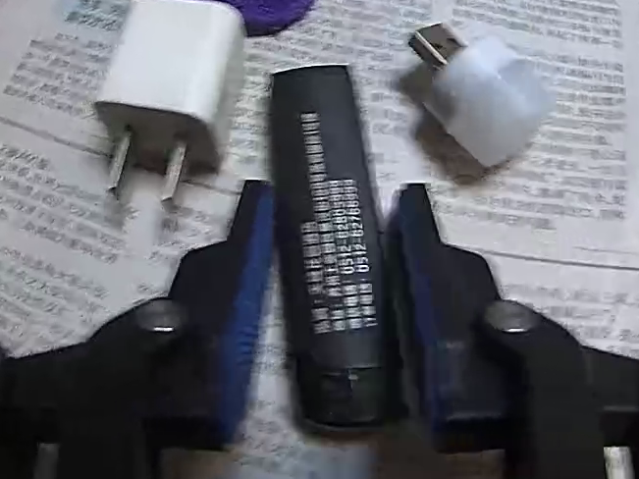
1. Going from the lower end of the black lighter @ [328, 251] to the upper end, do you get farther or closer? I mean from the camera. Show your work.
Ends: upper [307, 66]; lower [351, 434]
Axis, lower to upper (right, down, forward): [-0.10, -0.95, 0.30]
Result: Farther
